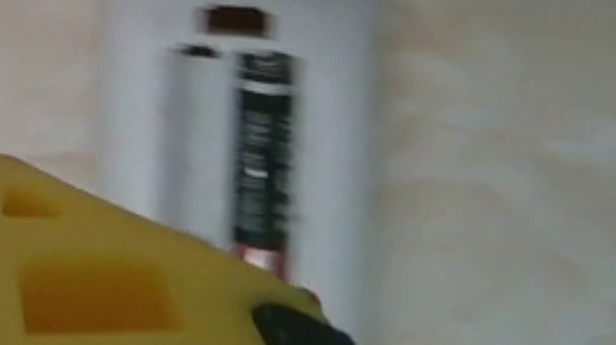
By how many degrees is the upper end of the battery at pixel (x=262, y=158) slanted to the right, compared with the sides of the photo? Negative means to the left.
3

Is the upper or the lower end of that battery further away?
The lower end

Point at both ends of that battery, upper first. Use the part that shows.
(x=267, y=51) and (x=255, y=272)

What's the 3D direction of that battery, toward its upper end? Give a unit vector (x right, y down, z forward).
(0.10, -0.97, -0.24)

